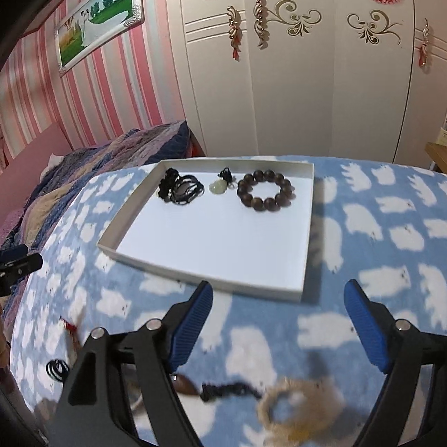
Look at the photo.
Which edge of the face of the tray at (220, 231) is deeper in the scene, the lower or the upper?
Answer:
Upper.
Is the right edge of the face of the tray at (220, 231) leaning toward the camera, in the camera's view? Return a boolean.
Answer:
True
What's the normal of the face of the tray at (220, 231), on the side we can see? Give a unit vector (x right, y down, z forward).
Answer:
(-0.22, -0.65, -0.73)
